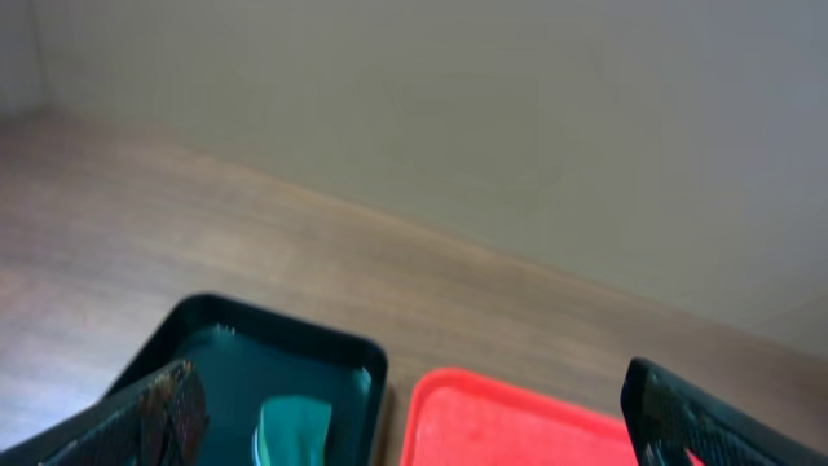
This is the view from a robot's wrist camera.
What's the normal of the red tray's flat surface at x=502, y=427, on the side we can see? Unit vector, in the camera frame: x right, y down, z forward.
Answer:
[0.29, -0.77, -0.57]
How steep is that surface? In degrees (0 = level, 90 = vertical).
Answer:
1 deg
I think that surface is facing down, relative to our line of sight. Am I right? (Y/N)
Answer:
N
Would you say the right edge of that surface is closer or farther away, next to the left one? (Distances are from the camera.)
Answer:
farther away
